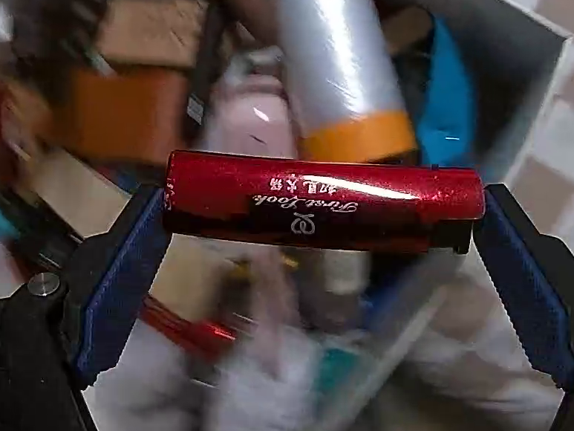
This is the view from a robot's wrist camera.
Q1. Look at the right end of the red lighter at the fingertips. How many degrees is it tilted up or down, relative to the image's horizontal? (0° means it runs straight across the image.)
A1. 4 deg down

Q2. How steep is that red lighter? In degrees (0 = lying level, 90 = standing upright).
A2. 7 deg

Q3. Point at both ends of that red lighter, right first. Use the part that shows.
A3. column 485, row 213 and column 162, row 190

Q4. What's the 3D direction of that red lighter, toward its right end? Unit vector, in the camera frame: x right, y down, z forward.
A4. x=0.99, y=0.08, z=-0.10

